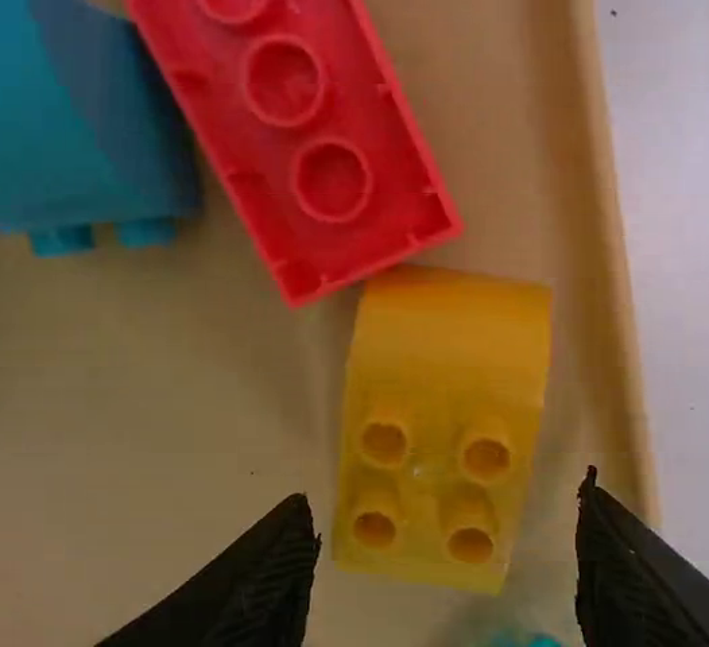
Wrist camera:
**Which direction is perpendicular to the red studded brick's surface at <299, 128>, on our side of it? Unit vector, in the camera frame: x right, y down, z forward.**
[-0.21, 0.26, -0.94]

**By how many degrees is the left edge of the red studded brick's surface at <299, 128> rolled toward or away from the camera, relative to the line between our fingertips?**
3 degrees away from the camera.

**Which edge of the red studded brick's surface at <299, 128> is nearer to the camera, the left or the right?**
The right edge.

